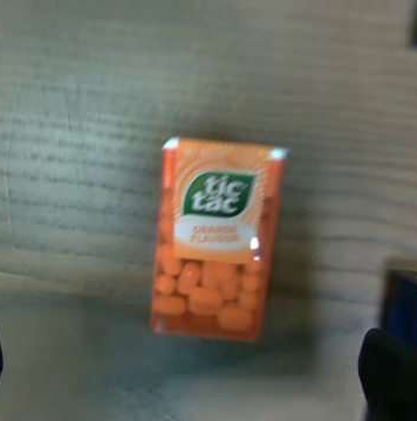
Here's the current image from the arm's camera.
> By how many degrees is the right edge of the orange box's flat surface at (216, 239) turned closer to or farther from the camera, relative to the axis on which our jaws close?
Farther from the camera by 4°.
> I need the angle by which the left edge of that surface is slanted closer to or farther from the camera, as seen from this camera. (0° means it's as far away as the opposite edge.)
Closer to the camera by 7°.
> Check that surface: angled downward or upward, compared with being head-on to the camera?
Downward.
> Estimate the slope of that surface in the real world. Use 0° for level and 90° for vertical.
5°.
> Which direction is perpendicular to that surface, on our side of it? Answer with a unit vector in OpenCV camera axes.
[0.09, 0.18, -0.98]
